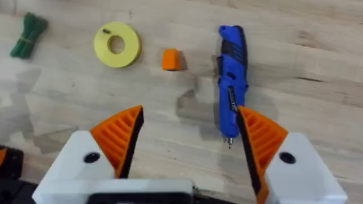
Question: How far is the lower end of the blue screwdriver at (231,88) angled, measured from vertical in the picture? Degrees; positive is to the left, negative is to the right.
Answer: 3

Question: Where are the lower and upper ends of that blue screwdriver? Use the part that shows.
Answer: (228,148) and (235,25)

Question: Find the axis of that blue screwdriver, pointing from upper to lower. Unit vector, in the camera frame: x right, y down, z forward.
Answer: x=-0.04, y=0.99, z=0.10

